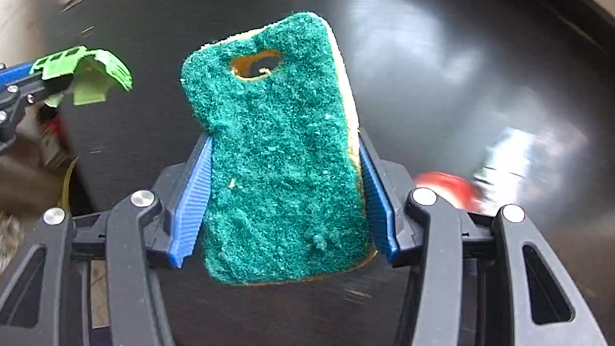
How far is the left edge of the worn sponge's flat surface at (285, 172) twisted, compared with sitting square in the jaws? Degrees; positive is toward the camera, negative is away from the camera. -10
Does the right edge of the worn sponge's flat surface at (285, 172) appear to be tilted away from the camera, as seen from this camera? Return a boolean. false
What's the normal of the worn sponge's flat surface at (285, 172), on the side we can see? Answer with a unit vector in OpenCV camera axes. [-0.11, -0.06, -0.99]
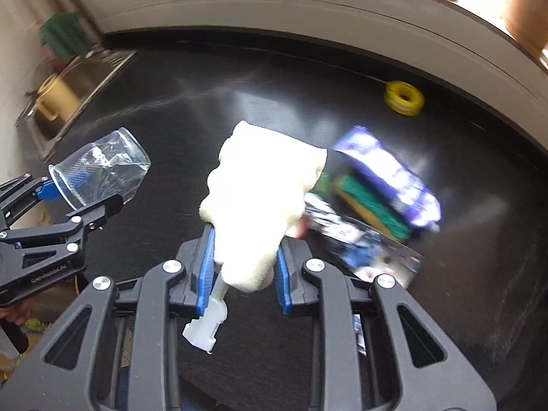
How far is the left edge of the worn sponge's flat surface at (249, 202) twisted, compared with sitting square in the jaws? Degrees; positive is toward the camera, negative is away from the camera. -15
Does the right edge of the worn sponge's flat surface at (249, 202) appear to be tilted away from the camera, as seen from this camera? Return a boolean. false
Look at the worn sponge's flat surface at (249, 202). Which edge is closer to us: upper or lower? the lower edge
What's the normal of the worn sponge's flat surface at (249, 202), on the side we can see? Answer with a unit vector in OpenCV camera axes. [-0.14, -0.38, -0.91]
